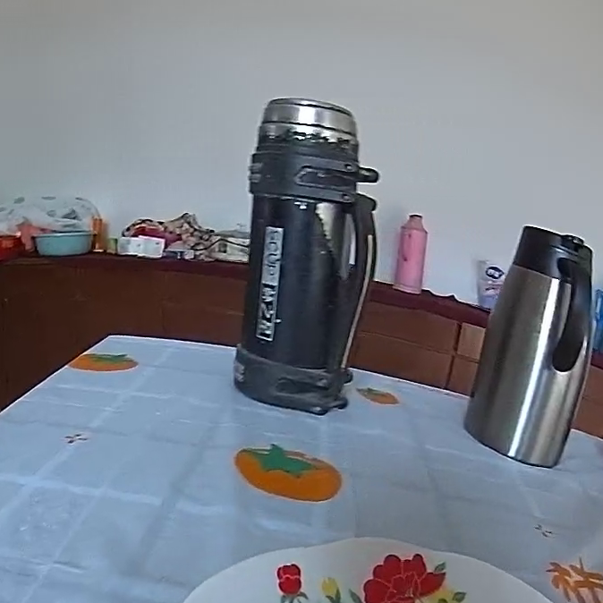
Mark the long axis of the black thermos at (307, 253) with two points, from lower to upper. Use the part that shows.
(295, 411) and (310, 98)
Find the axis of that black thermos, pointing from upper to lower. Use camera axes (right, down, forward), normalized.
[-0.09, 0.99, 0.12]
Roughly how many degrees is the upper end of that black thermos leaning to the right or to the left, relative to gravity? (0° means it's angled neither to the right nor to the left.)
To the left by 2°.
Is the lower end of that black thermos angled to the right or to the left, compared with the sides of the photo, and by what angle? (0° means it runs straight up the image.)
To the left by 3°.
